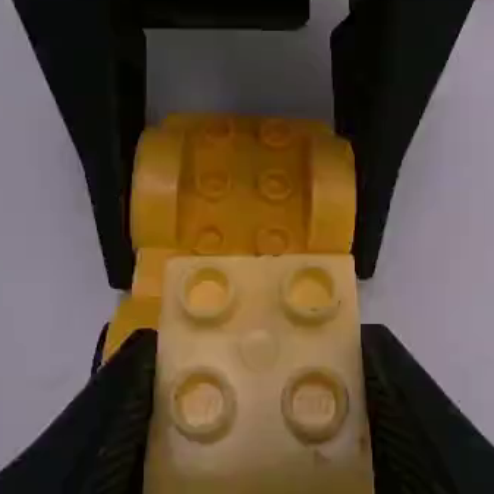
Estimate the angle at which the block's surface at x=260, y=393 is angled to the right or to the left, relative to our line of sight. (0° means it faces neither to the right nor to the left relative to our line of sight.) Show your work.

Normal (right, down, forward): [-0.02, -0.38, -0.92]
Result: 0 degrees

